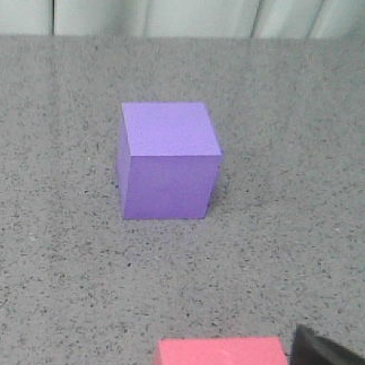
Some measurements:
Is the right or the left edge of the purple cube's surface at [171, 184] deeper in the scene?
right
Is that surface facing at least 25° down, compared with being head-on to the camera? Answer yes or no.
yes
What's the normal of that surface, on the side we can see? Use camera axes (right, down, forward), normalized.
x=0.16, y=0.66, z=-0.73
